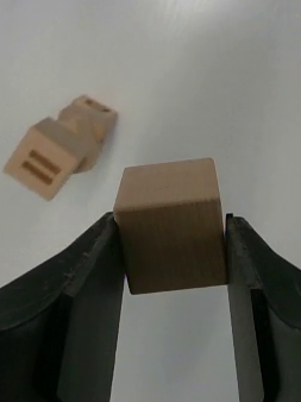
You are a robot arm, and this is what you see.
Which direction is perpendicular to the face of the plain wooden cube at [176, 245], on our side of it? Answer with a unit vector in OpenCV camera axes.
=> (-0.08, 0.48, -0.87)
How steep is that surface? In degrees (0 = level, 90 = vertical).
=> 7 degrees
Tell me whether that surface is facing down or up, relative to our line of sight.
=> down
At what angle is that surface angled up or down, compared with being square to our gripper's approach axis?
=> up by 26 degrees
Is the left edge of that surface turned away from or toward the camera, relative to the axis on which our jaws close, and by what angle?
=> 0 degrees
